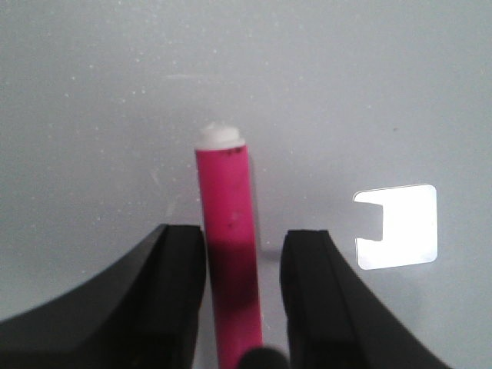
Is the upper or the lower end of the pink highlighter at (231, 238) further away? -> The lower end.
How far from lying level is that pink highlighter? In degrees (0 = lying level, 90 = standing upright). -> 3 degrees.
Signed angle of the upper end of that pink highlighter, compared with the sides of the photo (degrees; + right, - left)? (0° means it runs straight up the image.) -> -4
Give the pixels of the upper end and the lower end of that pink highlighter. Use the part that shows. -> (222, 124) and (240, 367)
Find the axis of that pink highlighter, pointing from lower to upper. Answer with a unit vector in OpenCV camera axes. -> [-0.06, -0.96, -0.28]
